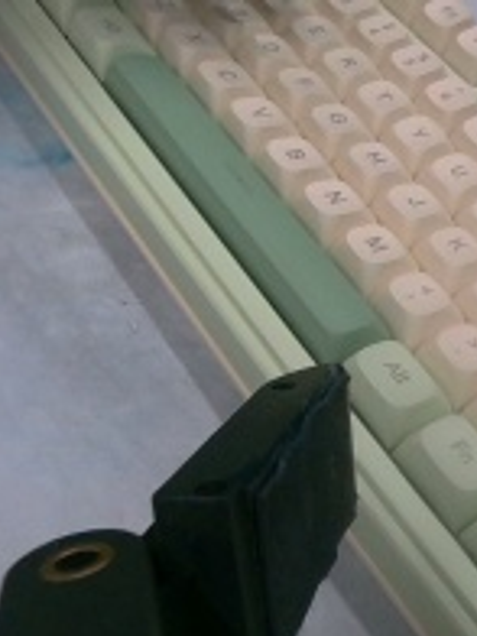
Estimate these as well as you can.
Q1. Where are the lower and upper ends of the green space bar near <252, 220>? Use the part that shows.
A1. <364, 355> and <118, 57>

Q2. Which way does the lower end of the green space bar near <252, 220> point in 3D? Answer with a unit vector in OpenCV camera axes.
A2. [0.46, 0.66, -0.59]

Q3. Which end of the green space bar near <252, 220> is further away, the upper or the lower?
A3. The upper end

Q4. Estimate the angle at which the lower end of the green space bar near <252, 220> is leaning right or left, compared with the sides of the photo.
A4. Right by 40°

